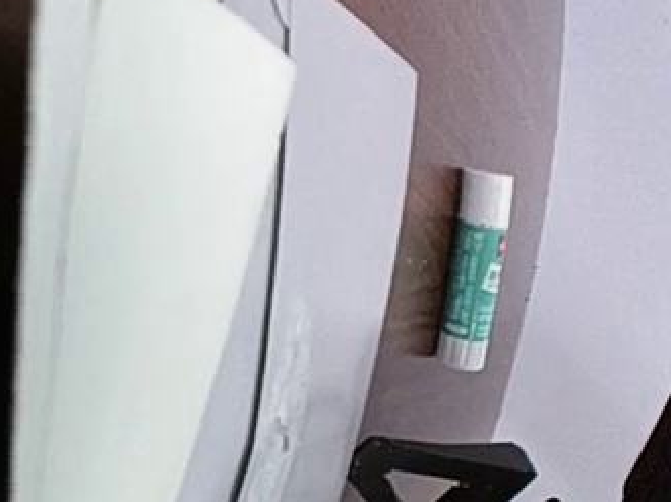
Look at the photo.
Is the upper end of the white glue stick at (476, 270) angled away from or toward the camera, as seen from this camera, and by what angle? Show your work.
Ends: upper (488, 171); lower (458, 368)
Axis, lower to upper (right, down, forward): x=0.11, y=-0.98, z=-0.18
Result: 10 deg toward
